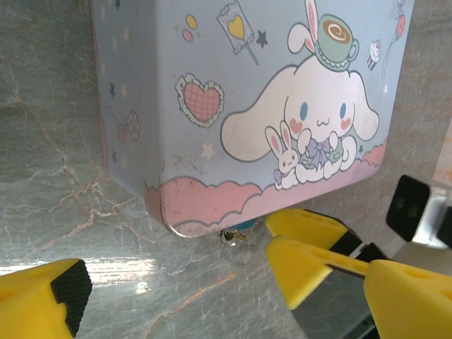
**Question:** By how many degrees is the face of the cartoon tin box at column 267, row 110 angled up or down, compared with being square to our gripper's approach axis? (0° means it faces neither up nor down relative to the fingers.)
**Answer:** Up by 9 degrees

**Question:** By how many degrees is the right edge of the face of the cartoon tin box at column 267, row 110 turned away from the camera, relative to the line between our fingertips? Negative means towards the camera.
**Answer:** 39

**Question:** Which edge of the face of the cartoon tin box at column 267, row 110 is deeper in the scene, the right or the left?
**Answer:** The right edge

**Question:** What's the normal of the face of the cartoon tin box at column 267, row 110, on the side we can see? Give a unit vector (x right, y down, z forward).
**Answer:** x=0.62, y=0.22, z=-0.76

